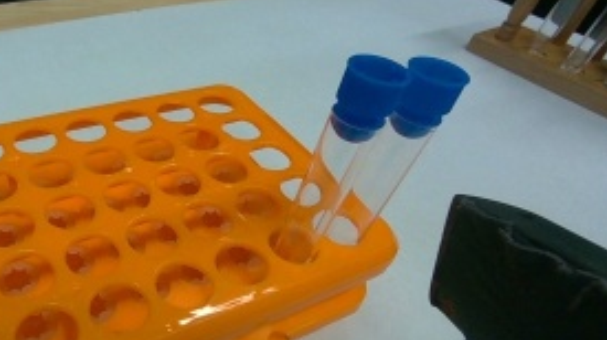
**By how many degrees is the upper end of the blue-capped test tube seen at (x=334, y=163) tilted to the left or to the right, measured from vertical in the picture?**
to the right by 25°

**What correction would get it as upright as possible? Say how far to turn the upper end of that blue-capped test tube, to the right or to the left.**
turn it to the left by 1°

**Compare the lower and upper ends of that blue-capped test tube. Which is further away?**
the lower end

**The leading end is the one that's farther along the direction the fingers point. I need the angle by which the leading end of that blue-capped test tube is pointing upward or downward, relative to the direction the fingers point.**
downward by 59°

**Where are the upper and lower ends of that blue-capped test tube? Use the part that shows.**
(x=383, y=58) and (x=288, y=260)

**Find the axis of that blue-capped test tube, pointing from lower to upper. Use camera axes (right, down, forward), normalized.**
x=0.27, y=-0.70, z=-0.66

